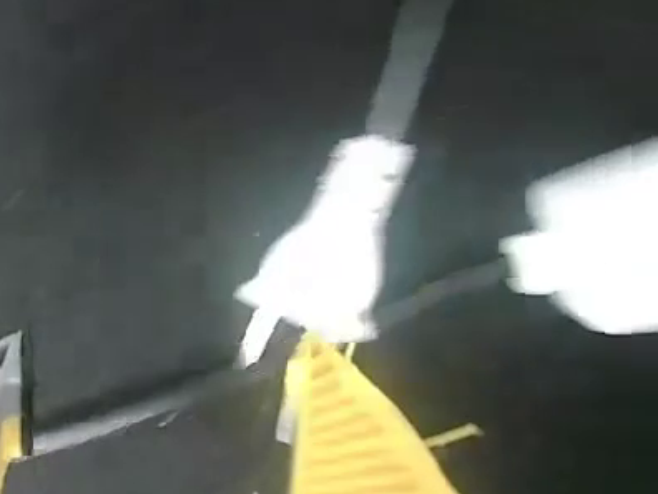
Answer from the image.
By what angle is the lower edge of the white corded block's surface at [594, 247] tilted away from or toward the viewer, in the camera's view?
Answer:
Away by 13°
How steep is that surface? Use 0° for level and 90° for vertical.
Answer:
1°
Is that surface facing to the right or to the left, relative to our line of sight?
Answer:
Right
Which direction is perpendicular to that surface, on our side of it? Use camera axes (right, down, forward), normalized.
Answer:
x=0.18, y=0.20, z=-0.96
